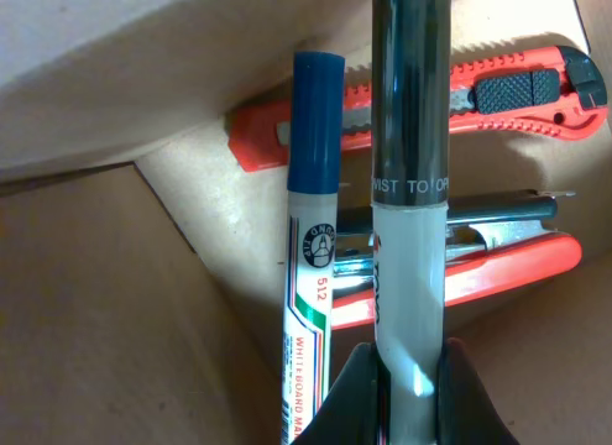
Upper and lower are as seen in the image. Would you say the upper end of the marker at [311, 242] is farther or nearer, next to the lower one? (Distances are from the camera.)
nearer
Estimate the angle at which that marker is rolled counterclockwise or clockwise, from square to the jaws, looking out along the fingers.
5 degrees clockwise
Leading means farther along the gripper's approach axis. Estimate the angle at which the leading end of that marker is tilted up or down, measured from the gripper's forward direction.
75 degrees up
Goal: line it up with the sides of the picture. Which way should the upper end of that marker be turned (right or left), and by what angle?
turn it 3 degrees left
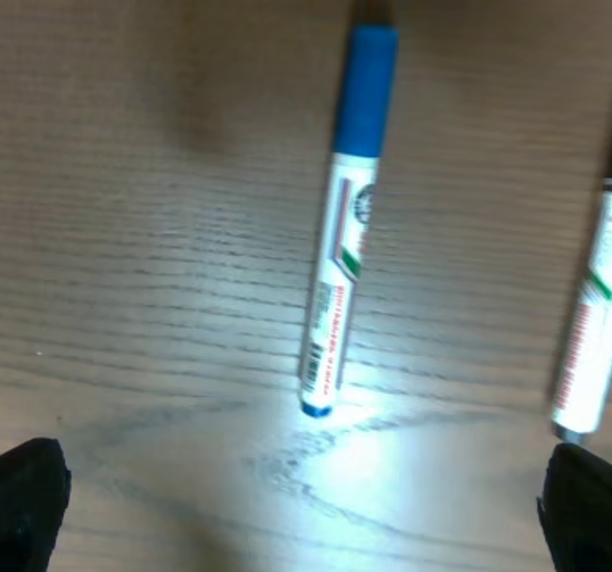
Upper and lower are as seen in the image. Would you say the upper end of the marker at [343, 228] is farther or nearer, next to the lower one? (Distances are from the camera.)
nearer
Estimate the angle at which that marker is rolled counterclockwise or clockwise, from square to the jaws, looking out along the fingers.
7 degrees clockwise
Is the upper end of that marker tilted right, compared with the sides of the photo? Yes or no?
yes
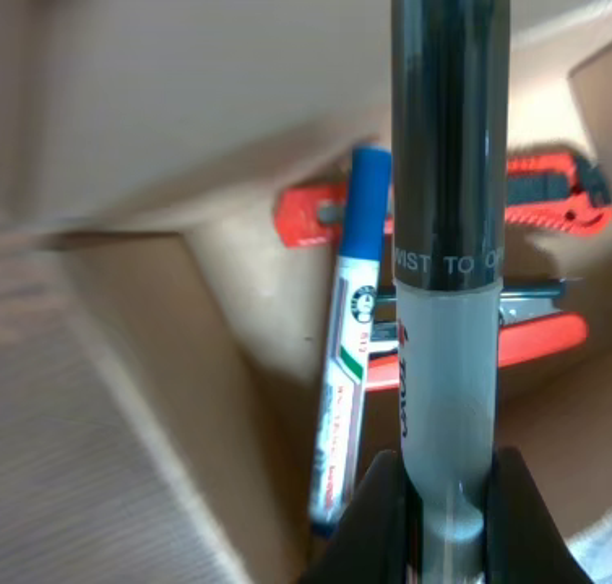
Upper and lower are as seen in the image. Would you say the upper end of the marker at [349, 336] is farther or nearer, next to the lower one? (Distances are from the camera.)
nearer
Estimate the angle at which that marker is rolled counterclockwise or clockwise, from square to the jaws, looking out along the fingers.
8 degrees clockwise
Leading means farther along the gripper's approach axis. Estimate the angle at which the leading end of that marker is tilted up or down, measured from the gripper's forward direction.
68 degrees up
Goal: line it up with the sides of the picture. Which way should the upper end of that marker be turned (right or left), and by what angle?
turn it 7 degrees left
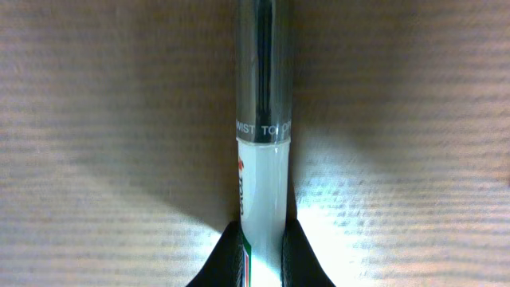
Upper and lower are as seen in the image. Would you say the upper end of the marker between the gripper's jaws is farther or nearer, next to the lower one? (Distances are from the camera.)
nearer
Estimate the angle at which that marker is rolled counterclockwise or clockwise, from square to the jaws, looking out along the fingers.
0 degrees
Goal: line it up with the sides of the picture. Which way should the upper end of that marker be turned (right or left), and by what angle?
turn it 1 degree left
